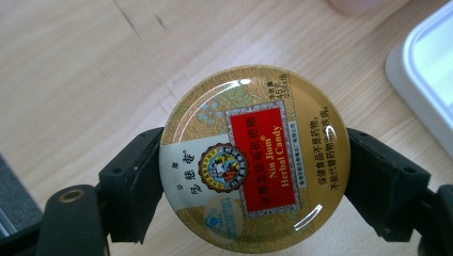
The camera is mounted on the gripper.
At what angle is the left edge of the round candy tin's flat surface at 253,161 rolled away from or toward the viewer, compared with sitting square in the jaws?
1 degree away.
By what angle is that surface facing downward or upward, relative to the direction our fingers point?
15 degrees up.
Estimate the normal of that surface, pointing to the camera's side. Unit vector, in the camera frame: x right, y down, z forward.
[-0.02, 0.04, -1.00]
